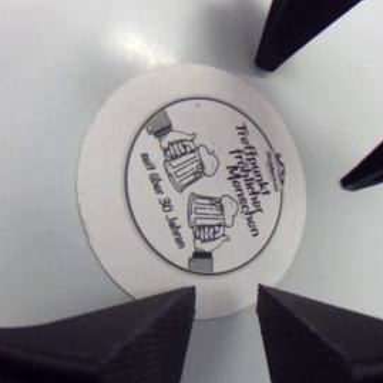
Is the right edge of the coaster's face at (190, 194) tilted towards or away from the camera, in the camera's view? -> Away from the camera.
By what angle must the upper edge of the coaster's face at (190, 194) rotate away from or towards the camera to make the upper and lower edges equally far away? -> Turn it towards the camera by 8°.
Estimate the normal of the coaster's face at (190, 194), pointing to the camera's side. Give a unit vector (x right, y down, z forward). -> (0.43, -0.13, -0.89)
